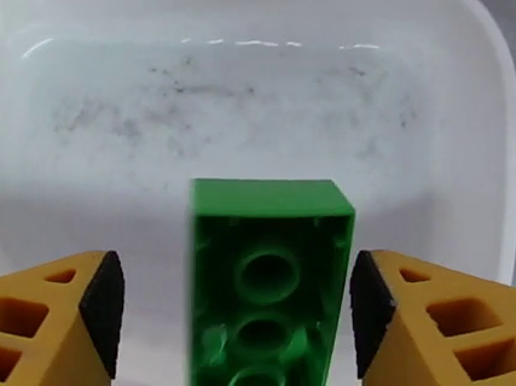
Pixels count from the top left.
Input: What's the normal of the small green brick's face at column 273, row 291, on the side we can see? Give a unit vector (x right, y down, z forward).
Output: x=0.01, y=0.26, z=-0.97
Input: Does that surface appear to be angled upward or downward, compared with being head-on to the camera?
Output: Downward.
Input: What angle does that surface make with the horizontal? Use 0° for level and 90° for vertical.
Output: 16 degrees.
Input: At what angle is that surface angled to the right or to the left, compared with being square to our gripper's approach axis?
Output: To the left by 2 degrees.
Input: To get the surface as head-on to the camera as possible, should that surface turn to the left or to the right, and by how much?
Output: Turn it to the left by 2 degrees.
